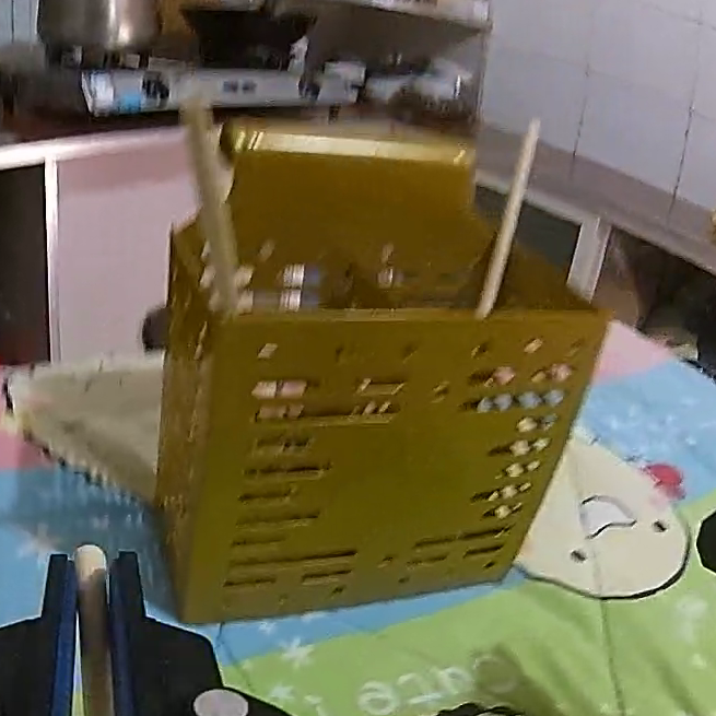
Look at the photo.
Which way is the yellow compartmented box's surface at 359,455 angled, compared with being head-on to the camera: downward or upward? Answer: Downward
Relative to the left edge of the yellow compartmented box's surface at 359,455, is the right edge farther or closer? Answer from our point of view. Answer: Farther
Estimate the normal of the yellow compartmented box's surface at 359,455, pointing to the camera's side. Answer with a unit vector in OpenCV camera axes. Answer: x=0.39, y=0.49, z=-0.78
